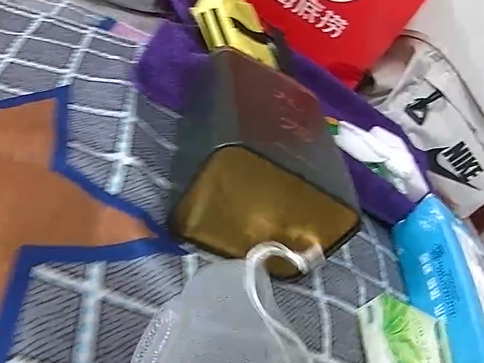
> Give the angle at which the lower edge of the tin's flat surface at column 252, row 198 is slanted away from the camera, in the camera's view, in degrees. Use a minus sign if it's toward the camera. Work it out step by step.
Normal (right, down, forward): [0.01, 0.62, -0.78]
Result: 41
